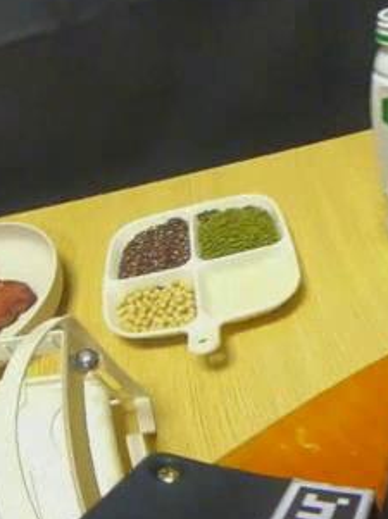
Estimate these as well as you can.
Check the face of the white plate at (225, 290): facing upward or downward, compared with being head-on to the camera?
up
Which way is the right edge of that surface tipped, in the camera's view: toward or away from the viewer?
toward
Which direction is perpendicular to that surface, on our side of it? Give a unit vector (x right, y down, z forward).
x=-0.31, y=-0.71, z=-0.63
